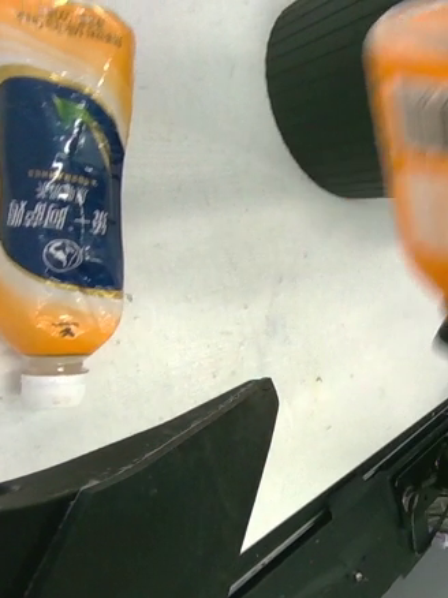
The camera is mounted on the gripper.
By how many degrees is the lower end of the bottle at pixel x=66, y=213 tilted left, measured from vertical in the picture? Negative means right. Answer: 3
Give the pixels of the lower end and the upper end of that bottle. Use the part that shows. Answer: x=55, y=406 and x=77, y=0
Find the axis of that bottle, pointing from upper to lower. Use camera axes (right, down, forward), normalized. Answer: x=-0.08, y=1.00, z=0.01
